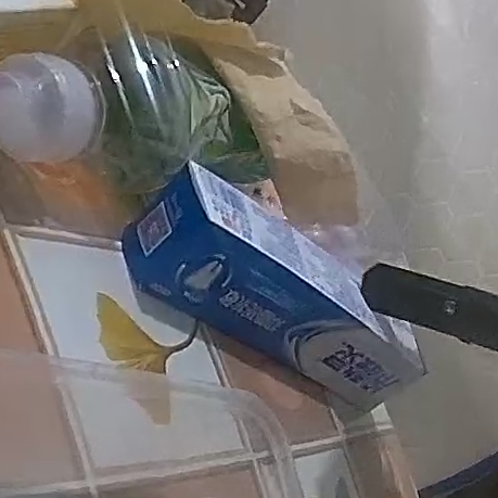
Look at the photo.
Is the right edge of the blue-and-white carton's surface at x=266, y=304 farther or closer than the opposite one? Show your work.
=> Normal (right, down, forward): (0.29, 0.68, -0.67)
Result: farther
